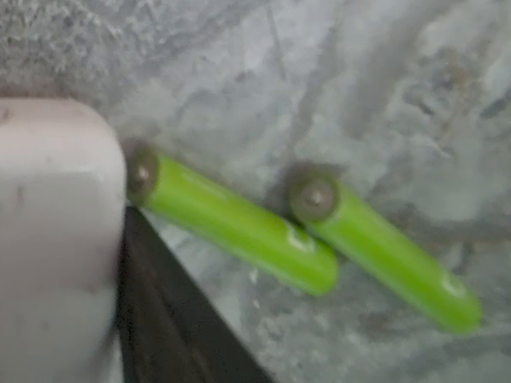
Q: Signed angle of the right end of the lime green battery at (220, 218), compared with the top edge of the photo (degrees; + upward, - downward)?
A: -29
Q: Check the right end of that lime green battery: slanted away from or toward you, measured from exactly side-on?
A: Away.
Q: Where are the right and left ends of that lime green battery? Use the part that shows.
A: (335, 281) and (126, 167)
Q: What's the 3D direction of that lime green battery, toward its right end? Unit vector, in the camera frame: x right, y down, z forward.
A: (0.70, 0.33, 0.63)
